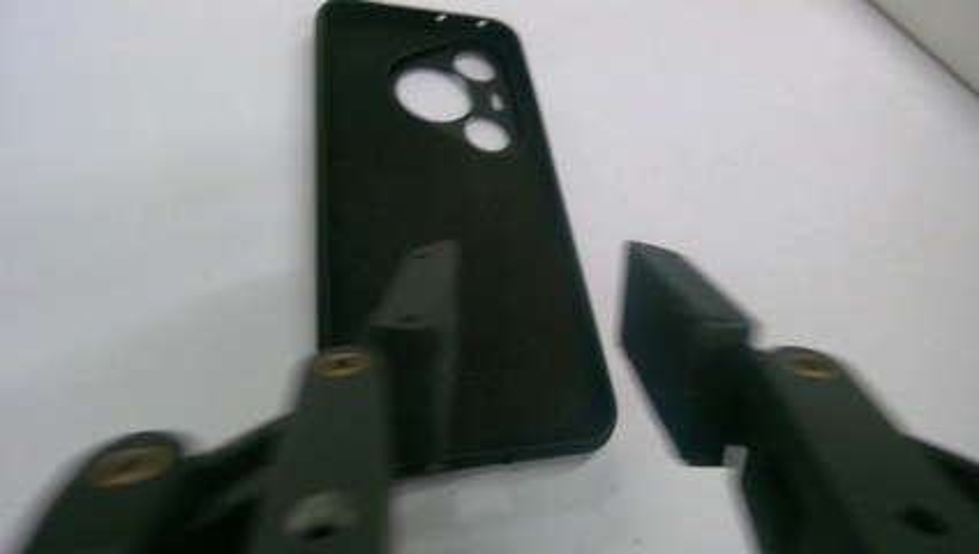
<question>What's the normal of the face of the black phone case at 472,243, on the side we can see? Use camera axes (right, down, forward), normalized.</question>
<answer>[0.28, -0.46, -0.84]</answer>
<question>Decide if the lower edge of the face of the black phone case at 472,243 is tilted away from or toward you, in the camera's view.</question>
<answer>Toward me.</answer>
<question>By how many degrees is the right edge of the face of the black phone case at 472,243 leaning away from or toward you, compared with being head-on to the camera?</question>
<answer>17° away from me.</answer>
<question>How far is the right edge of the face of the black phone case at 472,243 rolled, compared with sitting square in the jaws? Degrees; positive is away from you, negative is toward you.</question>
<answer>16</answer>
